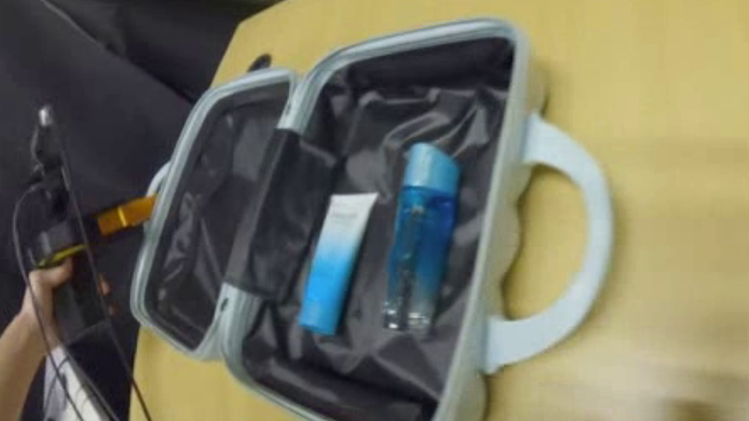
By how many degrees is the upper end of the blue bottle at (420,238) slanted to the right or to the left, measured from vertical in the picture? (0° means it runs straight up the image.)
to the right by 9 degrees
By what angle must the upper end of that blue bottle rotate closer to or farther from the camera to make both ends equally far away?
turn it closer to the camera by 5 degrees
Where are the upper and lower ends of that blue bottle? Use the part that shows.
(435,146) and (406,331)
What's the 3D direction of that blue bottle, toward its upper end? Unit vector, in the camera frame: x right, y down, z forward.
(0.15, -0.98, 0.14)
